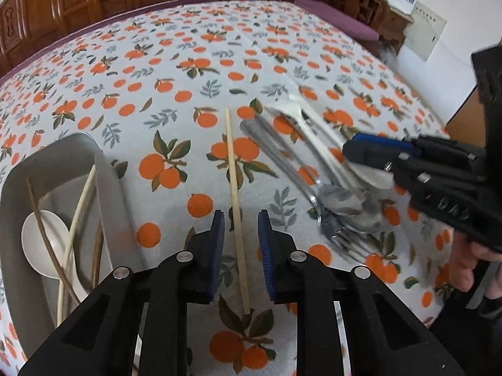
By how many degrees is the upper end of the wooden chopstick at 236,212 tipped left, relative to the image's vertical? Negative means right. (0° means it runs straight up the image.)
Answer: 6
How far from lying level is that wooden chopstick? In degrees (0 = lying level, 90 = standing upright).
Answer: 2°
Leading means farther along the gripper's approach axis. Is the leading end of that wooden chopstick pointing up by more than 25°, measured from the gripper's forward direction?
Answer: yes
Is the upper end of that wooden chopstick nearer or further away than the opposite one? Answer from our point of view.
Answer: further away
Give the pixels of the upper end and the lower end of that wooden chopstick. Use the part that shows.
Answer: 227,108 and 247,314
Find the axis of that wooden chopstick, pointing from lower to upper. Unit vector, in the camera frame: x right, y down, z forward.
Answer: (-0.12, -0.91, 0.39)
